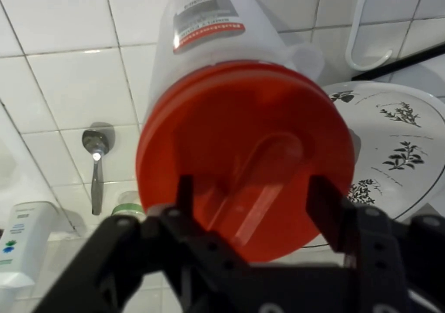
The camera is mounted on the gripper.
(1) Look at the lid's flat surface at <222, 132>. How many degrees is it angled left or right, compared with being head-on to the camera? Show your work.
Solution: Normal (right, down, forward): (0.10, 0.46, -0.88)
Result: Right by 6 deg
